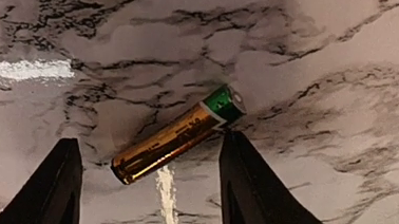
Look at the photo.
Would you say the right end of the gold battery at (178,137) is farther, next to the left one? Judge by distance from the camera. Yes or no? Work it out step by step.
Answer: Ends: right (238,95); left (116,176)
Axis, left to right (right, down, forward): [0.79, -0.56, -0.25]
Result: No
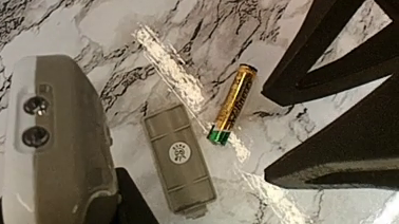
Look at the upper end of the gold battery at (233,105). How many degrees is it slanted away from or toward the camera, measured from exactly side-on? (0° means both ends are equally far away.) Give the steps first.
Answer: Ends: upper (250,66); lower (214,143)
Axis, lower to upper (right, down, forward): [0.44, -0.90, 0.06]
Result: 7 degrees away from the camera
